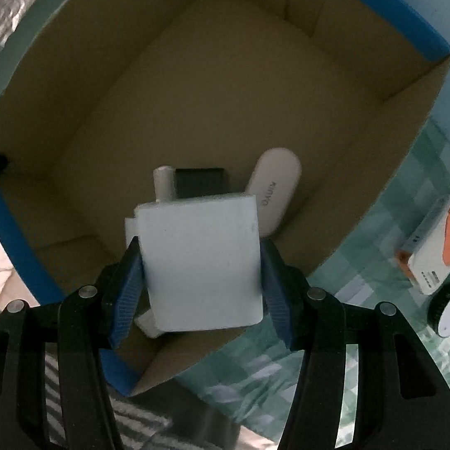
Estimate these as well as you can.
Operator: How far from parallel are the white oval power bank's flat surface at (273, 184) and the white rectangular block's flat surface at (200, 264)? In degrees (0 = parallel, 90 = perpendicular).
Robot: 10 deg.
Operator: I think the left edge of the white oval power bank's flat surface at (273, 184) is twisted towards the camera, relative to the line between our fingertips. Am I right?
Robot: Nope.
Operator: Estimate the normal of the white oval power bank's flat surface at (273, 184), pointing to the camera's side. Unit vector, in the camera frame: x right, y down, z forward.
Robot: (-0.14, 0.10, -0.99)
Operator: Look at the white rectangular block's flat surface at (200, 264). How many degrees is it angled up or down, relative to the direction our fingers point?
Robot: Up by 16 deg.
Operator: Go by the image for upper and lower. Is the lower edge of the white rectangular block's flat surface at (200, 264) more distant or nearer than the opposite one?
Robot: More distant.
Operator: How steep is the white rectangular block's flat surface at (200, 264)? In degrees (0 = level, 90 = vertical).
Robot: 9 deg.
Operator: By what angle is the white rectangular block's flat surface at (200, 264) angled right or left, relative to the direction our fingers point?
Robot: Left by 4 deg.
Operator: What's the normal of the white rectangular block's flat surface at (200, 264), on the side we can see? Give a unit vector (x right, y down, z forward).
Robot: (0.03, 0.15, -0.99)
